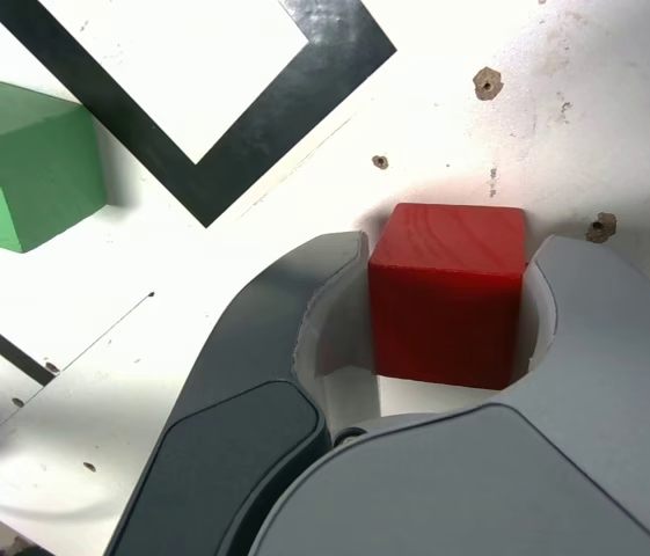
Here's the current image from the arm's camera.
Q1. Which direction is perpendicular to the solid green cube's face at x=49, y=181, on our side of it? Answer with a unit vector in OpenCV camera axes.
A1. x=0.94, y=0.27, z=-0.19

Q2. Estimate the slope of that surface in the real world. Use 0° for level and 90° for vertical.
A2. 90 deg

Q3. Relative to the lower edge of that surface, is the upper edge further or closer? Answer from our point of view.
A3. closer

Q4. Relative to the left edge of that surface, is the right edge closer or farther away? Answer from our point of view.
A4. farther away

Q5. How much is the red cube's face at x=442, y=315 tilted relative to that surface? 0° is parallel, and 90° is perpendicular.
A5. 89 deg

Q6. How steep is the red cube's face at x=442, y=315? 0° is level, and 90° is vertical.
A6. 6 deg

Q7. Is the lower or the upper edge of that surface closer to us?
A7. upper

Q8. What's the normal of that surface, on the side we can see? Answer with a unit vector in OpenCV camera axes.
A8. x=-0.32, y=0.45, z=-0.83

